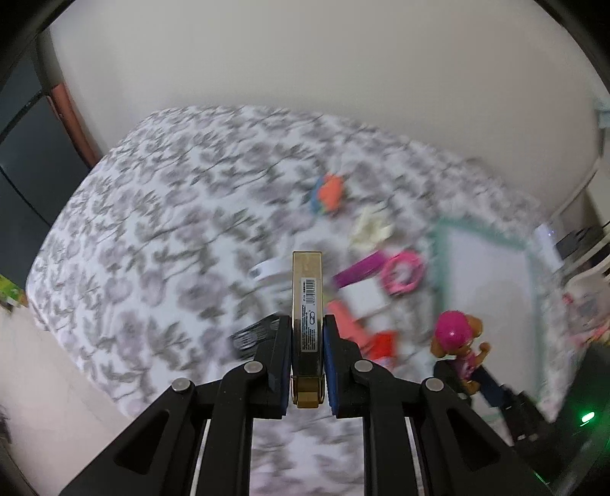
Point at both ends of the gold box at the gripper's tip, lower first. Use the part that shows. (307, 408) and (306, 250)
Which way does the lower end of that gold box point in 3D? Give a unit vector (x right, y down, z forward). [0.01, 0.93, -0.37]
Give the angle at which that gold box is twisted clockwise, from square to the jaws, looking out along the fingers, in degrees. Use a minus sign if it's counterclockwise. 0
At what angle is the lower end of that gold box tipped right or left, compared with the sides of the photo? 0 deg
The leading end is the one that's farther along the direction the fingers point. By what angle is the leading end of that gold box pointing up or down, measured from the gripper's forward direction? 56 deg up
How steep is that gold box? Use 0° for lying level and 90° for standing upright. 8 deg
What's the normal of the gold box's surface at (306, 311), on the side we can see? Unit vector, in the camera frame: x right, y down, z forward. [0.03, -0.38, -0.92]
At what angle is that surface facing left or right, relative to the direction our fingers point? 0 deg
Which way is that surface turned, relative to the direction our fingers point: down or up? up
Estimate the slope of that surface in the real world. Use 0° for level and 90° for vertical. 8 deg
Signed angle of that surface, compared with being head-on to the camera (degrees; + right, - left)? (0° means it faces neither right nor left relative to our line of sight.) 2
